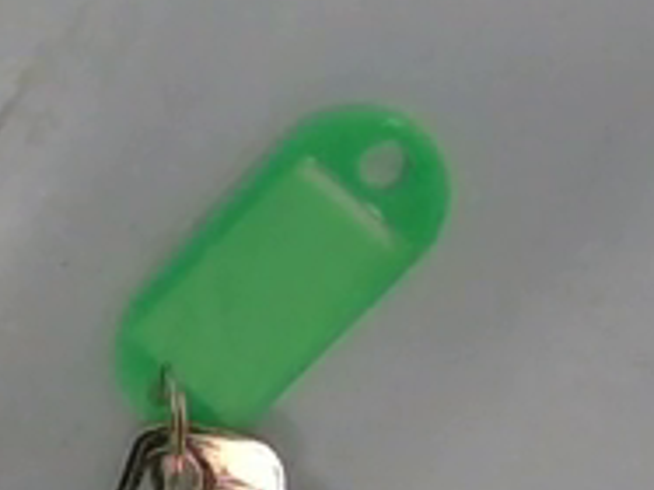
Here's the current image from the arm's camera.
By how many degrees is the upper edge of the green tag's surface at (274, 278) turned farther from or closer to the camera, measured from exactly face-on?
Farther from the camera by 3 degrees.
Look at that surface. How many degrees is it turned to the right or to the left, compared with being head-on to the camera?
To the right by 5 degrees.
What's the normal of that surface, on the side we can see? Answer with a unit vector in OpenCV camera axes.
(0.12, -0.07, -0.99)
